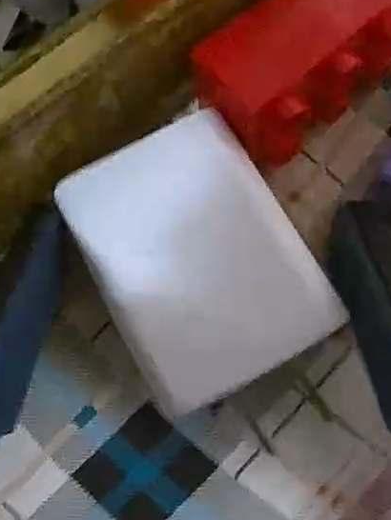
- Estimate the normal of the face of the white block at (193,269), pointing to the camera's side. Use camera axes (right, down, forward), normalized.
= [-0.08, -0.20, -0.98]
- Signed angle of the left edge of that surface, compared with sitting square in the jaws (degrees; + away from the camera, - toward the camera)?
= 5
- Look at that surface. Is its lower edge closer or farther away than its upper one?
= closer
